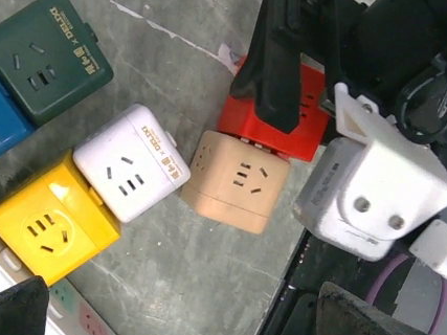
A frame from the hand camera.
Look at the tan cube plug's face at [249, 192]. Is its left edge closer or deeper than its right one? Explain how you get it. Normal (right, down, forward): x=0.29, y=0.16, z=-0.94
Result: closer
